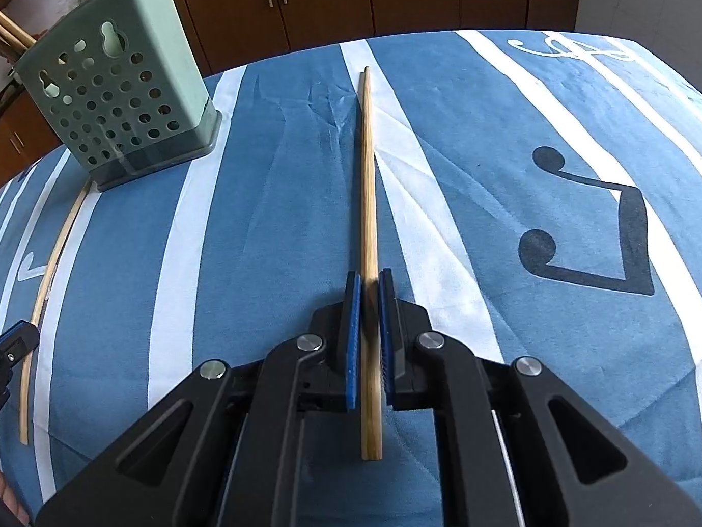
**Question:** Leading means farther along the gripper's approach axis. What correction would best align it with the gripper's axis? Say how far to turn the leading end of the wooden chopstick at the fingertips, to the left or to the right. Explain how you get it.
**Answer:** Ends: upper 366,67; lower 372,460
Axis, lower to upper (right, down, forward): [0.02, -0.88, 0.48]
Fingers: [0.05, -0.44, 0.90]
Result: turn it to the right by 1°

